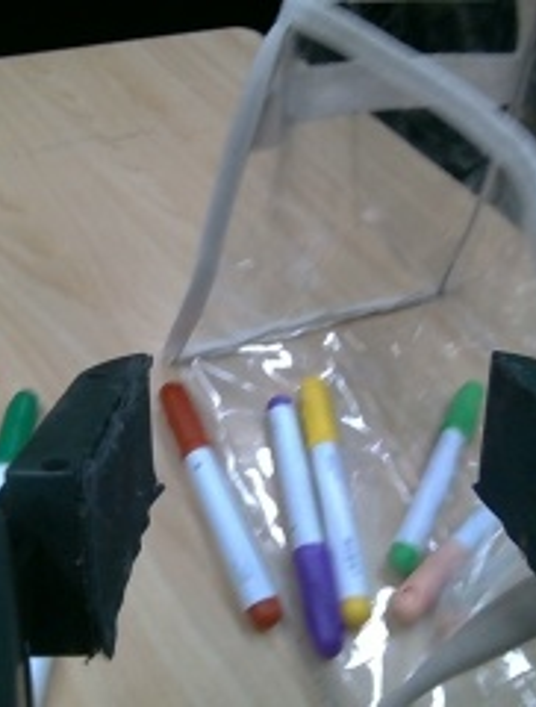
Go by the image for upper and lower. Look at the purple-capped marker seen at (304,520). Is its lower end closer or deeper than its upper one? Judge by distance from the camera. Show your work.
Ends: lower (333,657); upper (277,396)
Axis, upper to lower (right, down, forward): x=0.16, y=0.73, z=-0.66
Result: closer
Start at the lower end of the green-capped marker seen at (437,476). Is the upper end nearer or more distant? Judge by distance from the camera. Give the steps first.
Ends: upper (476,381); lower (398,572)
Axis, lower to upper (right, down, forward): x=0.47, y=-0.59, z=0.66
Result: more distant
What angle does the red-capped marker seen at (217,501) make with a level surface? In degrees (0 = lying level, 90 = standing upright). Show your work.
Ends: upper (168,383); lower (270,628)
Axis, lower to upper (right, down, forward): x=-0.40, y=-0.73, z=0.55
Up: x=0.15, y=-0.66, z=-0.74
Result: 1 degree
